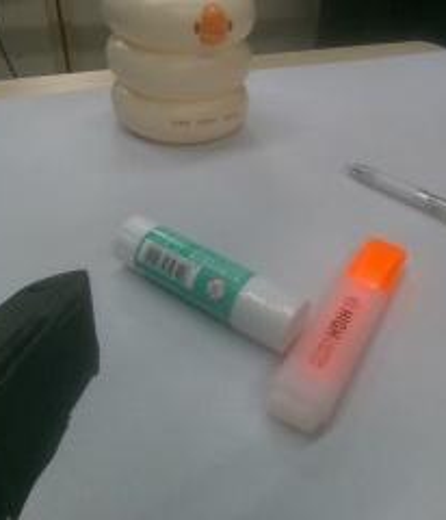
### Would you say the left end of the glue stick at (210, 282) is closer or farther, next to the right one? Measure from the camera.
farther

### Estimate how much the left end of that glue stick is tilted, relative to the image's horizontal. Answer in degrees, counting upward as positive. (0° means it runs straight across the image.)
28

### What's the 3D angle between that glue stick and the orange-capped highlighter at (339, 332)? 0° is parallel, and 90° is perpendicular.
88 deg

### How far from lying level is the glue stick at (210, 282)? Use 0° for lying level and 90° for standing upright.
2 deg

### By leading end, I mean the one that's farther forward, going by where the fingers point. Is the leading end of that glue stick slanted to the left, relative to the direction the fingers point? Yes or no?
yes

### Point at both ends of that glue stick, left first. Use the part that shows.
(118, 233) and (301, 329)

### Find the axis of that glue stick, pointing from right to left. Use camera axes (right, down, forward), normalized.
[-0.83, -0.42, 0.38]

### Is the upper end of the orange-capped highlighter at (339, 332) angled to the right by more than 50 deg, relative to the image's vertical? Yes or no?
no

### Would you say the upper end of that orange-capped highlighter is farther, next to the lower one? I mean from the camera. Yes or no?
yes

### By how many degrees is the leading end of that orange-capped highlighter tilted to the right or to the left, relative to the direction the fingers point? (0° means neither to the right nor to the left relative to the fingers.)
31 deg to the right

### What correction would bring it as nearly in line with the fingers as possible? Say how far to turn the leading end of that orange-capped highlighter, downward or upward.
turn it 21 deg downward

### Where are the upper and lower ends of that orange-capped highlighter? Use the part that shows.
(390, 241) and (286, 423)

